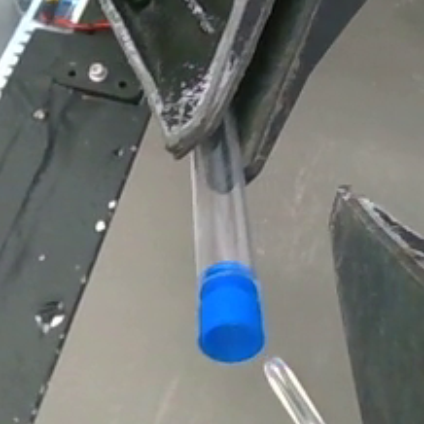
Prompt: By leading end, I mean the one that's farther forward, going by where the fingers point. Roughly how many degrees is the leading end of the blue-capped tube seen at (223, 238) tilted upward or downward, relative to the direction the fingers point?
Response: 17 deg down

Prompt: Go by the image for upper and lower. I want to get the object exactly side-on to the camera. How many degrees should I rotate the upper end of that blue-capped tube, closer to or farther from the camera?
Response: turn it 49 deg closer to the camera

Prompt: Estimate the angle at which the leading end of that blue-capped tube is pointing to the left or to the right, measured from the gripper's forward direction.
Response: 1 deg right

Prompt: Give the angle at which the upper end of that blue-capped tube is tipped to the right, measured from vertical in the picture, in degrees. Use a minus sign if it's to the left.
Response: -3

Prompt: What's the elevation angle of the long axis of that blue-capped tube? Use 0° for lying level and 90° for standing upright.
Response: 25 deg

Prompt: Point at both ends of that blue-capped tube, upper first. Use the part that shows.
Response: (217, 118) and (229, 363)

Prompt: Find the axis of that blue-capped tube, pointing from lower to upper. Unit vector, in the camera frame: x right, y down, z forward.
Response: [-0.02, -0.65, 0.76]

